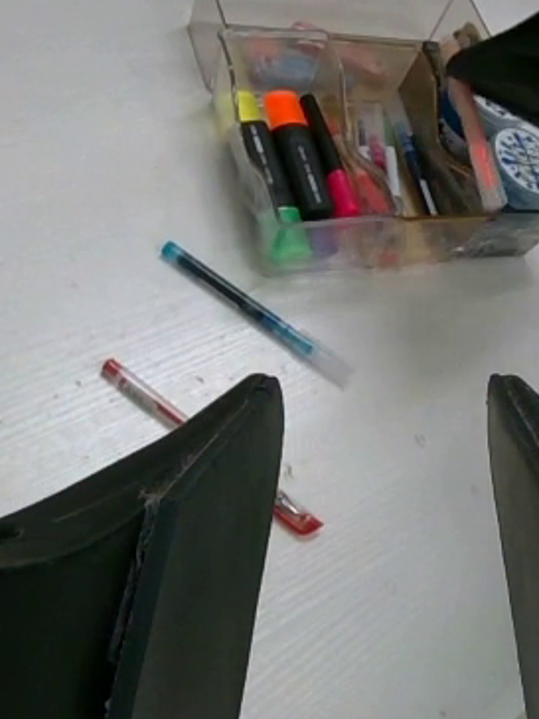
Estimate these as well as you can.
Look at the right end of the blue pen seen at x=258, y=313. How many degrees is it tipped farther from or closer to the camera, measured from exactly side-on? closer to the camera by 2°
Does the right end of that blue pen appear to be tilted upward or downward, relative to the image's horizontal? downward
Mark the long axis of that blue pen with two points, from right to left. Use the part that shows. x=349, y=378 and x=164, y=246
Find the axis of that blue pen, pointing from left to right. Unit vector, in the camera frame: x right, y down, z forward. x=0.81, y=0.58, z=0.01
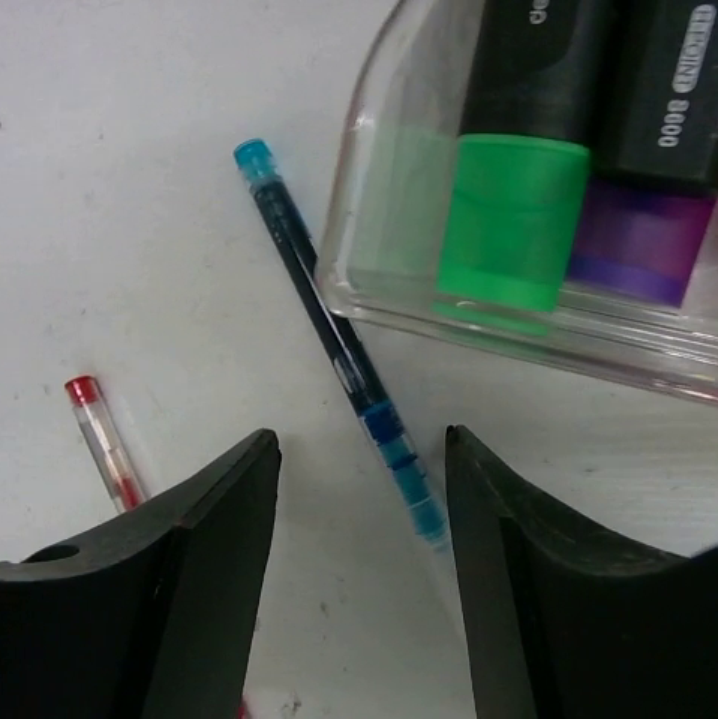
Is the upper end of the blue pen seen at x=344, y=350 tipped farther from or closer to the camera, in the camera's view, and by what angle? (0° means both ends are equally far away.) farther from the camera by 5°
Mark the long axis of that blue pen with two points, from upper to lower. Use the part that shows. x=239, y=145 and x=445, y=549
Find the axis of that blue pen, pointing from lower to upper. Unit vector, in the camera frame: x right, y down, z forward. x=-0.45, y=-0.89, z=0.05
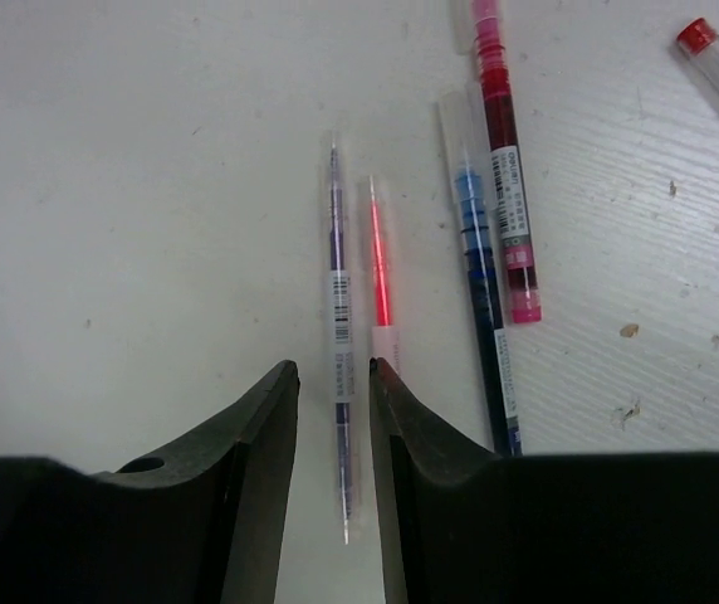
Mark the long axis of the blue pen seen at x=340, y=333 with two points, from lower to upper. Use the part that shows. x=348, y=542 and x=333, y=132
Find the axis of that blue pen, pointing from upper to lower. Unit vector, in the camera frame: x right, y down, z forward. x=0.04, y=1.00, z=0.02
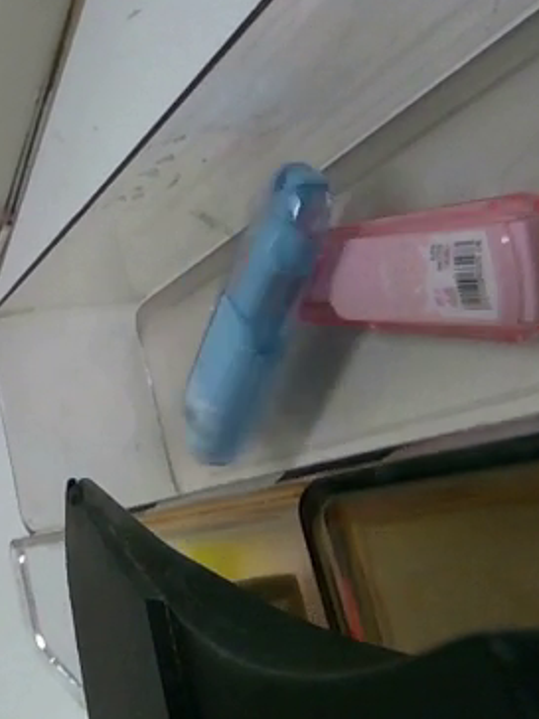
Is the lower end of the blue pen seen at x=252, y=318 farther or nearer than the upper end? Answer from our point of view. farther
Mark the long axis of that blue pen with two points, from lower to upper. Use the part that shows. x=202, y=461 and x=305, y=165
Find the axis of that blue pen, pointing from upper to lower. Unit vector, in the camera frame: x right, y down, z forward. x=-0.29, y=0.84, z=0.46
